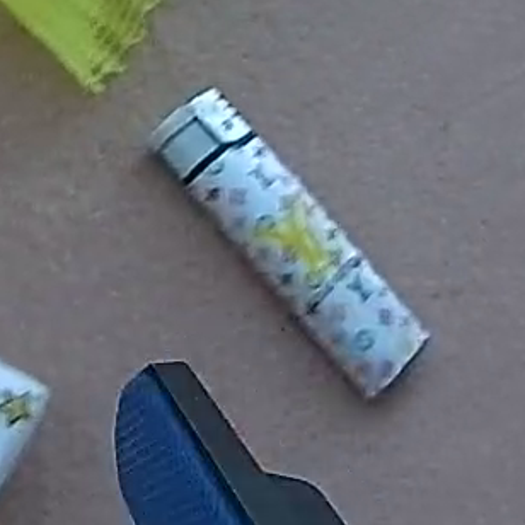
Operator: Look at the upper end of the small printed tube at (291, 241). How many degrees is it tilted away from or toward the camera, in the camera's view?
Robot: Toward by 1 degree
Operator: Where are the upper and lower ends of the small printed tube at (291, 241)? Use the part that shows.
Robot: (175, 111) and (403, 373)
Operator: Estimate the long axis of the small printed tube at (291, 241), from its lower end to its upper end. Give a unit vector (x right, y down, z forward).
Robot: [-0.67, -0.74, -0.01]
